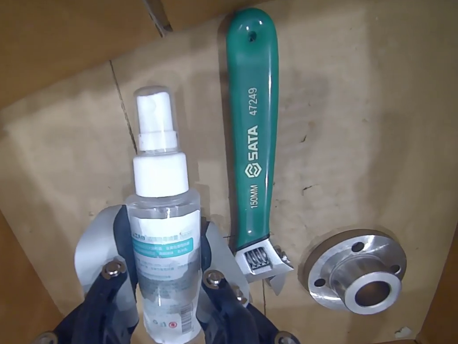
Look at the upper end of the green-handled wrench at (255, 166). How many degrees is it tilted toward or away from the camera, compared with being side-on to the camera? 17° toward the camera
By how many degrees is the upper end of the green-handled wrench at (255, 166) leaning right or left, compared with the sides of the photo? 3° left
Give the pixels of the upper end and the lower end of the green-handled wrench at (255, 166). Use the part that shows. (244, 10) and (259, 292)
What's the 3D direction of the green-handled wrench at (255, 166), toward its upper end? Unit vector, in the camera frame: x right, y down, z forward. (-0.12, -0.97, -0.22)
